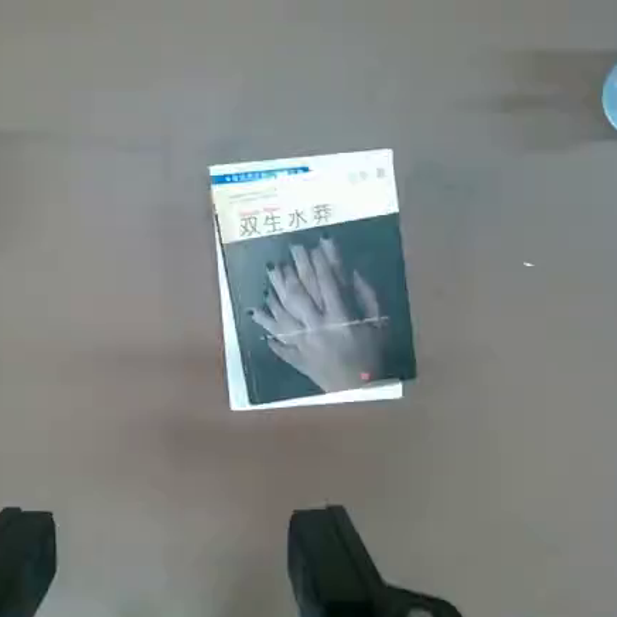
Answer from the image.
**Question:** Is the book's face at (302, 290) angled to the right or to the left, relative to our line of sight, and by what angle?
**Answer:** Right by 5°.

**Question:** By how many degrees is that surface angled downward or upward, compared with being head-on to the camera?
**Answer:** Down by 4°.

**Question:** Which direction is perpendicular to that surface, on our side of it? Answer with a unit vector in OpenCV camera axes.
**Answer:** x=0.10, y=0.10, z=-0.99

